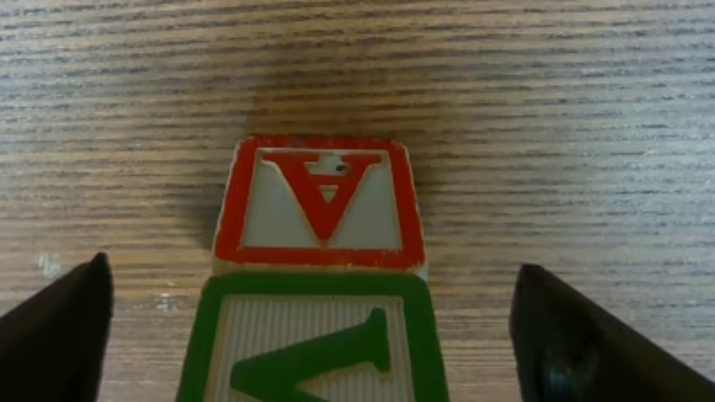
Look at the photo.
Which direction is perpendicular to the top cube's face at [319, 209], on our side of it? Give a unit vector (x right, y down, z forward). (0.04, -0.71, -0.70)
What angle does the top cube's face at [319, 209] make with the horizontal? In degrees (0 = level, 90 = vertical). 86°
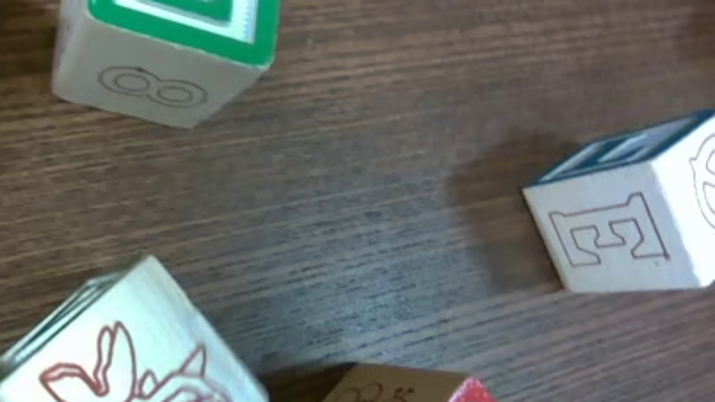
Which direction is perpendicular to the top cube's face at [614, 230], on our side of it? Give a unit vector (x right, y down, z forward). (-0.71, 0.42, -0.57)
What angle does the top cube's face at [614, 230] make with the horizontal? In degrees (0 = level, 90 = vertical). 86°
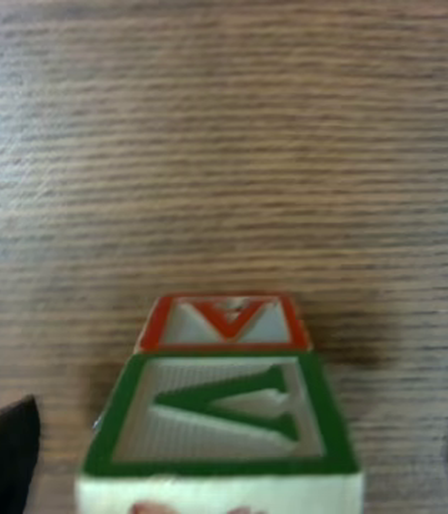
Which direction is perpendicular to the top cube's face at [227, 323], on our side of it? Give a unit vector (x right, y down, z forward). (-0.04, -0.96, -0.26)
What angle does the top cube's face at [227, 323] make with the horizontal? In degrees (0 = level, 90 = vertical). 89°
